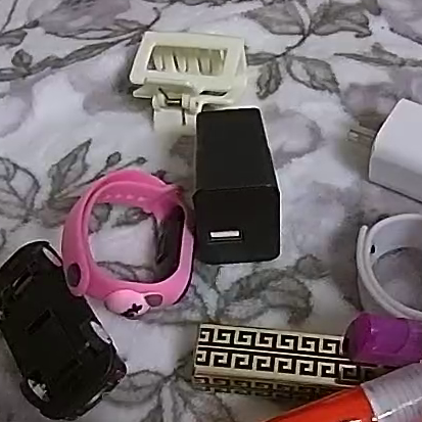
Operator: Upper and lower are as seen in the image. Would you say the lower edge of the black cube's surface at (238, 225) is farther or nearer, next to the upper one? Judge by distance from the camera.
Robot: farther
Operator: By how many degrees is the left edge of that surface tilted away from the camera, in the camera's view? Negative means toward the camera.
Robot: -3
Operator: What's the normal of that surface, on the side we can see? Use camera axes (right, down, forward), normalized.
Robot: x=0.01, y=0.69, z=-0.72
